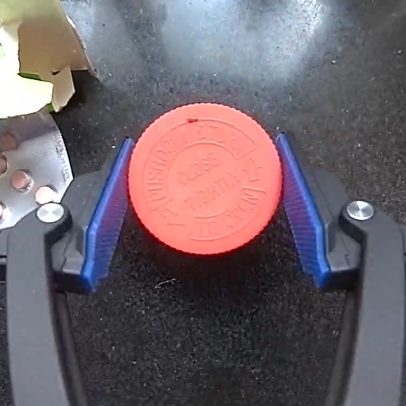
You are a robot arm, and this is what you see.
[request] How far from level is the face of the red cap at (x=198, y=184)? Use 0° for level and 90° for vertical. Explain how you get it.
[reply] Normal (right, down, forward): (-0.03, 0.02, -1.00)
Up: (-0.04, 0.00, -1.00)
Result: 1°
